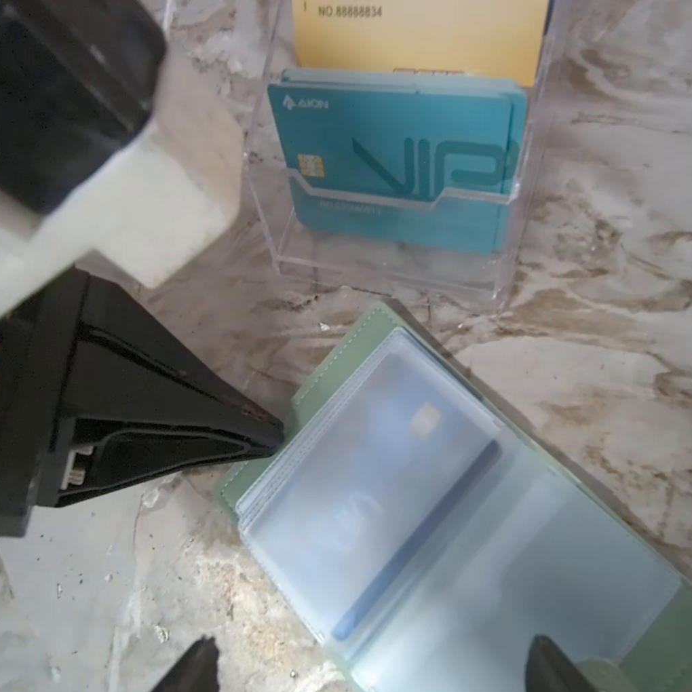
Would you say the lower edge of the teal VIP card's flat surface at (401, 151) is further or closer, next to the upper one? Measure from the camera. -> Further.
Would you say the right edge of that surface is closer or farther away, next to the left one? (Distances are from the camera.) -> Closer.
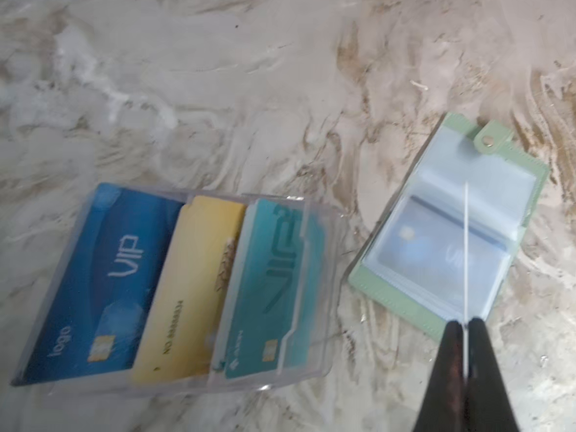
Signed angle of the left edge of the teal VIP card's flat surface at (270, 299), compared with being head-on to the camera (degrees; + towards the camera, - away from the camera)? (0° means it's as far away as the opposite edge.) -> 39
